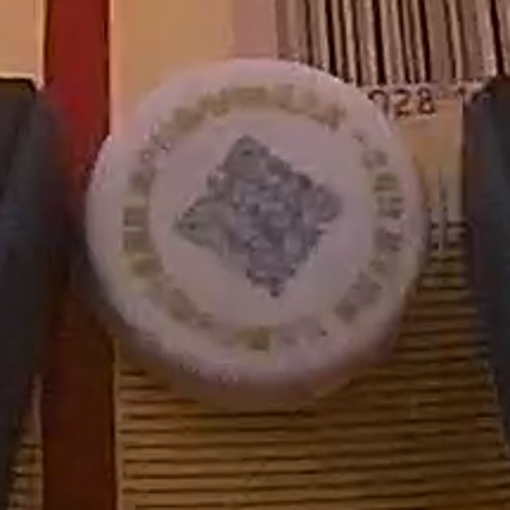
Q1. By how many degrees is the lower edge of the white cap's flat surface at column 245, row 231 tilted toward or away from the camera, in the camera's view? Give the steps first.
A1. Normal (right, down, forward): (0.09, -0.14, -0.99)
Result: toward by 9°

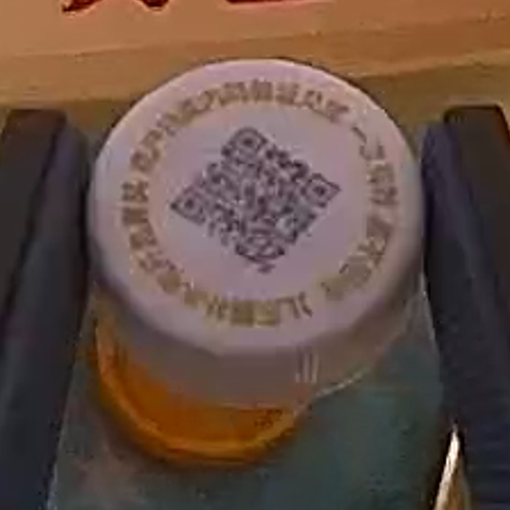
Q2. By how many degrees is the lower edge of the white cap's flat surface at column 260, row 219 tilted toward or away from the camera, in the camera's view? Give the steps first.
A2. Normal (right, down, forward): (0.05, -0.31, -0.95)
Result: toward by 19°

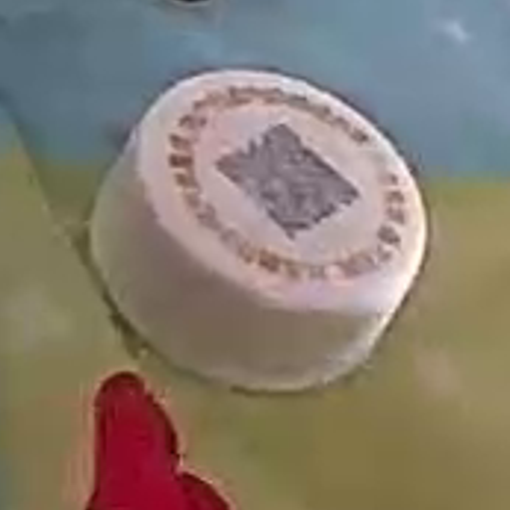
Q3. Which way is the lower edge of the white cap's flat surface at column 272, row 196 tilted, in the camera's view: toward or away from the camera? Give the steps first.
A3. Normal (right, down, forward): (0.34, -0.60, -0.73)
Result: toward

